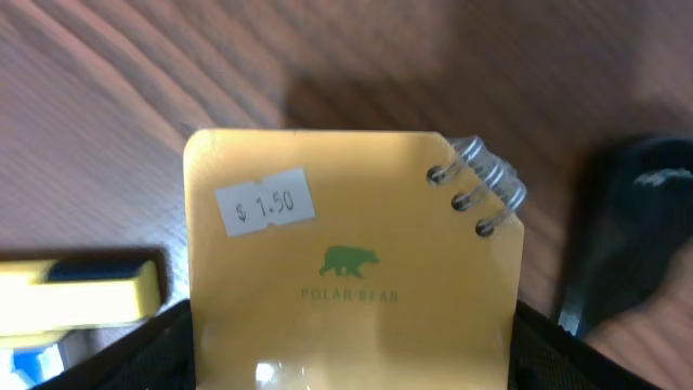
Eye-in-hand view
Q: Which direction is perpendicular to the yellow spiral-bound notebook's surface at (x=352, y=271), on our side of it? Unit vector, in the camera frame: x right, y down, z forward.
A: x=-0.02, y=0.12, z=-0.99
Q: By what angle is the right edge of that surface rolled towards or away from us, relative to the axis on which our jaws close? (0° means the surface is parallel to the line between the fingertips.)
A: 0 degrees
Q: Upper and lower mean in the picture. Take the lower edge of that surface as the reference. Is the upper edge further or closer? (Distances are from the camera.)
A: Closer
